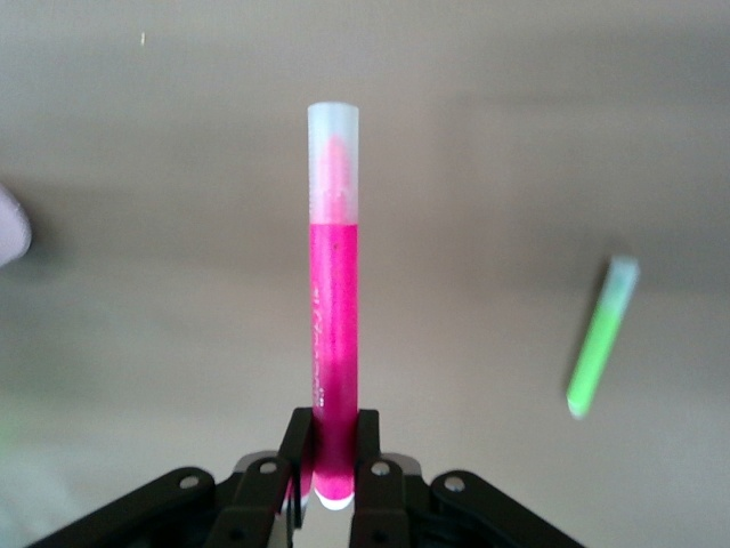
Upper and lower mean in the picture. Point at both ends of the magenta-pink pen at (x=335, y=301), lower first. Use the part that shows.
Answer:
(x=335, y=508) and (x=335, y=103)
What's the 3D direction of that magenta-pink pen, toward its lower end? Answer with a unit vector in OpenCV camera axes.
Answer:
[-0.01, 0.99, 0.16]
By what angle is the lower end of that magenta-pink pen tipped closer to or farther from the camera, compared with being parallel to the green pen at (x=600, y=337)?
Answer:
22 degrees closer to the camera
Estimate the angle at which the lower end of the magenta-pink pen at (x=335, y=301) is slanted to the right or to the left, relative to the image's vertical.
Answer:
0 degrees
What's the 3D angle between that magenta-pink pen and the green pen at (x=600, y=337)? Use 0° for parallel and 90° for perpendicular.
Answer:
22 degrees
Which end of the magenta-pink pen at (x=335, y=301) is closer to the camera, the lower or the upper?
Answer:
the upper end
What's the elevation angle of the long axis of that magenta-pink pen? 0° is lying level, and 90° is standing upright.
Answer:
23 degrees
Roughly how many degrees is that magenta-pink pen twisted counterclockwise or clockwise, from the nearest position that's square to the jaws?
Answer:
1 degree clockwise
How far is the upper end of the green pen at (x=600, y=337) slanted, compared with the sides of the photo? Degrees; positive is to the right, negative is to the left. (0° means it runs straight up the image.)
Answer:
19
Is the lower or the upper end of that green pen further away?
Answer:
the lower end
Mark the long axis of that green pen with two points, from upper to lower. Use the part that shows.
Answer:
(x=628, y=256) and (x=572, y=416)
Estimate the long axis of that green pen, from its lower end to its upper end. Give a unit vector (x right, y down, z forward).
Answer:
[-0.01, -0.85, -0.52]
